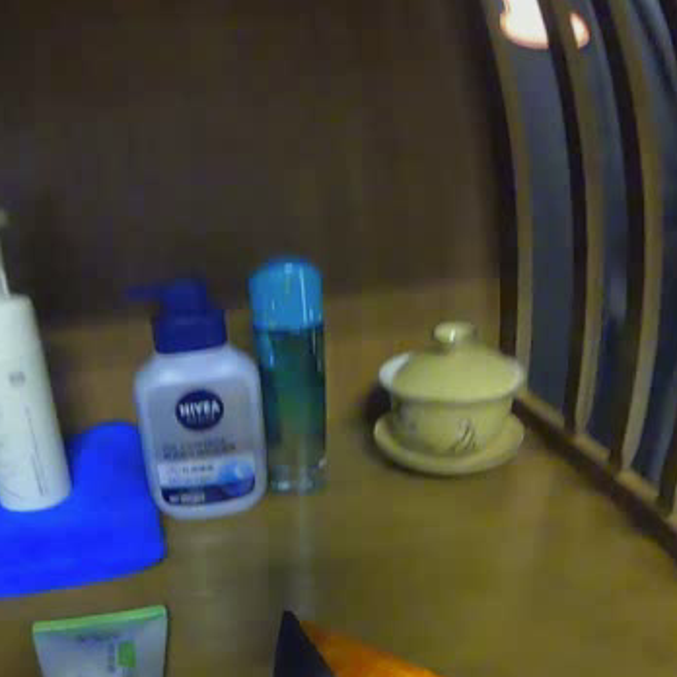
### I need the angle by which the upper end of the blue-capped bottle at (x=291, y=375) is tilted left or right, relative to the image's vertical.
Left by 3°

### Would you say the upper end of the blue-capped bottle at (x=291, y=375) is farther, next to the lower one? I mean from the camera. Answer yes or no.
No

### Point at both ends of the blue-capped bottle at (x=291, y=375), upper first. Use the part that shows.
(x=283, y=257) and (x=295, y=493)

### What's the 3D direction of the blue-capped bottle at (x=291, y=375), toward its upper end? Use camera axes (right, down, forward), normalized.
(-0.03, -0.95, -0.30)

